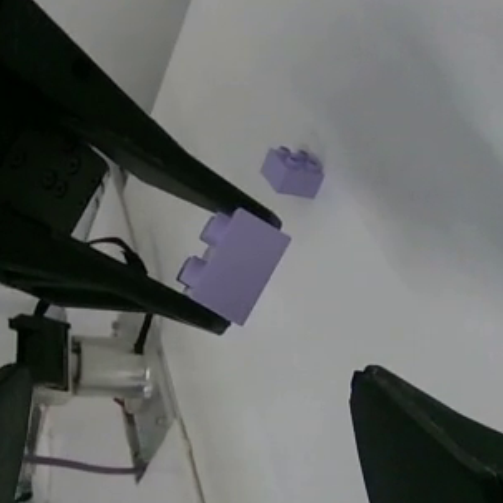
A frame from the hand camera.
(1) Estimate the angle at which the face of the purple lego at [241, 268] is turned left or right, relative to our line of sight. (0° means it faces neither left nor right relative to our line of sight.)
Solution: 10° right
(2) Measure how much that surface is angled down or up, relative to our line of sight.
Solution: 2° down
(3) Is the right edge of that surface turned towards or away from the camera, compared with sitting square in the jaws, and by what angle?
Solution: 6° away from the camera
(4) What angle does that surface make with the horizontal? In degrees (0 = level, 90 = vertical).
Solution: 72°
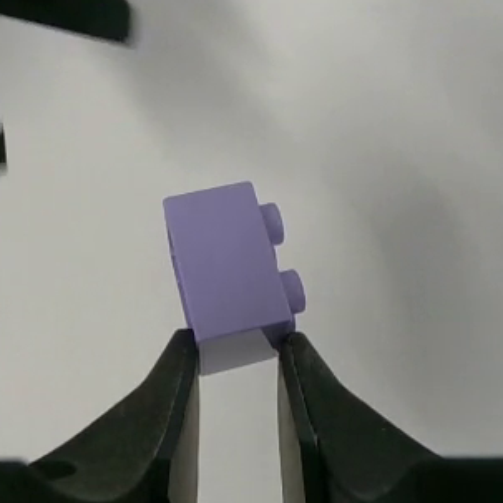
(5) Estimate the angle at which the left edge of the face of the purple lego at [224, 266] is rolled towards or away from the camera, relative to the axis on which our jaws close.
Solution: 4° towards the camera
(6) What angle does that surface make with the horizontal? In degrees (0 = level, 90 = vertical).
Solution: 41°
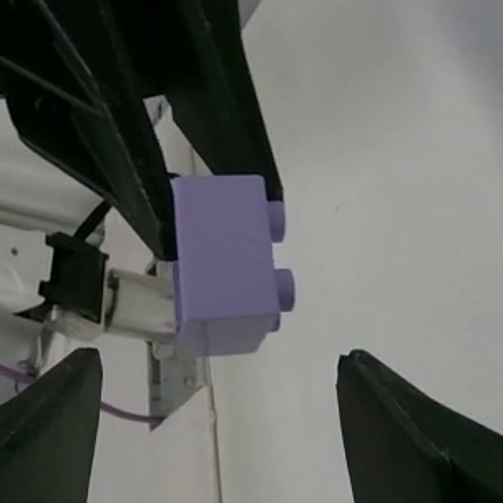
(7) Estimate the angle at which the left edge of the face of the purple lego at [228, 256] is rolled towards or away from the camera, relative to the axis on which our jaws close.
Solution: 6° towards the camera
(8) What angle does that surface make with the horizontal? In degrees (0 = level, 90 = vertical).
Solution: 66°
